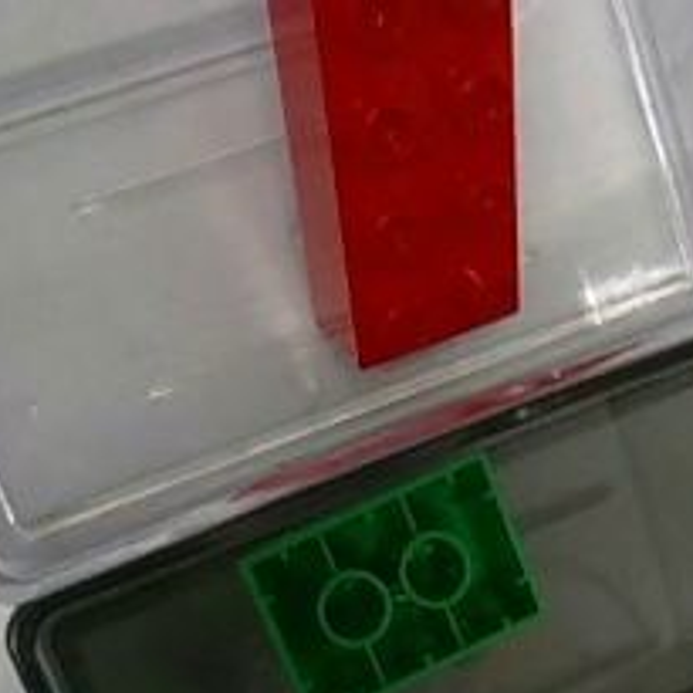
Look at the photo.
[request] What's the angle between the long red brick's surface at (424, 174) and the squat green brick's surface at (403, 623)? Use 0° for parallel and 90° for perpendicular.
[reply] 31°
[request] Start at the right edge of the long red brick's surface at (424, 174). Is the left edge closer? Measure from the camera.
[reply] yes
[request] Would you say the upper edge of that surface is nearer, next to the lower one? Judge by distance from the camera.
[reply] yes
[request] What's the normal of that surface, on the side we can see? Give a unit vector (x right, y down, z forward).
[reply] x=0.39, y=0.40, z=-0.83
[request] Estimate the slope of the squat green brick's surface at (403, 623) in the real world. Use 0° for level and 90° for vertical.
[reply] 2°
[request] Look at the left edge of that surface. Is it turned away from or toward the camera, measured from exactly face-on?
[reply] toward the camera
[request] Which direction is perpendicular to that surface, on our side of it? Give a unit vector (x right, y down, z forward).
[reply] x=0.31, y=-0.12, z=-0.94
